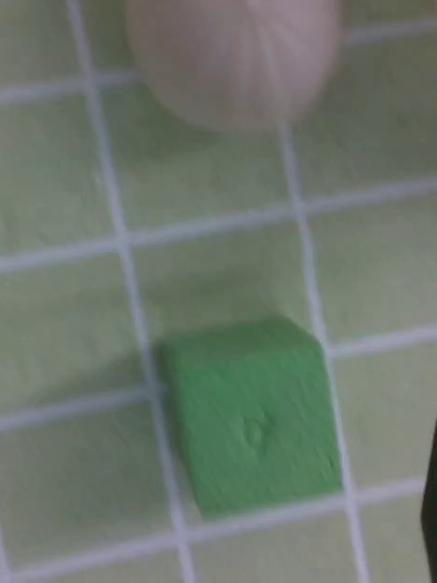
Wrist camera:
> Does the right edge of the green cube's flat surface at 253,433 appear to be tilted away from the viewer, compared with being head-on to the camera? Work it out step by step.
Normal (right, down, forward): x=0.17, y=0.13, z=-0.98
Result: Yes
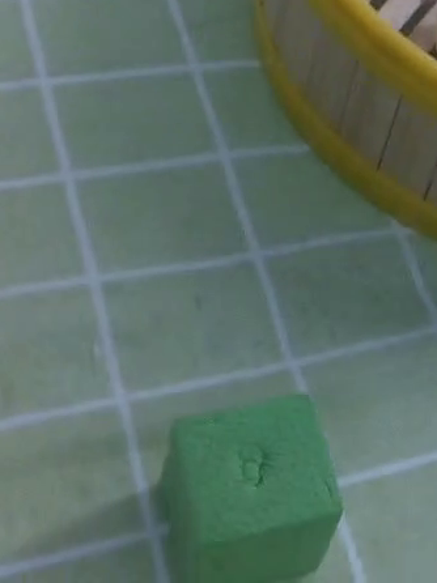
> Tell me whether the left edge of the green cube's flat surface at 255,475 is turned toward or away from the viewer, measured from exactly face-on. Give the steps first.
Normal (right, down, forward): x=0.11, y=-0.54, z=-0.84
Result: Toward
